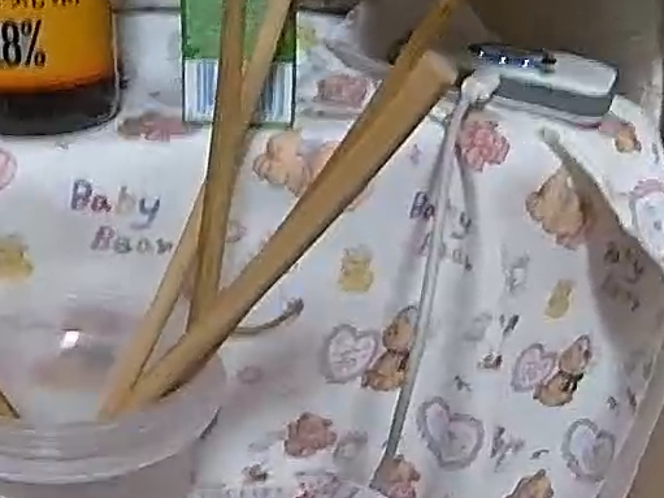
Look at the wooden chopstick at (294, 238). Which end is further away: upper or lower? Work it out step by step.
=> Ends: lower (131, 410); upper (440, 54)
Axis, upper to lower (right, down, forward): x=-0.54, y=0.55, z=0.64
Result: The lower end.
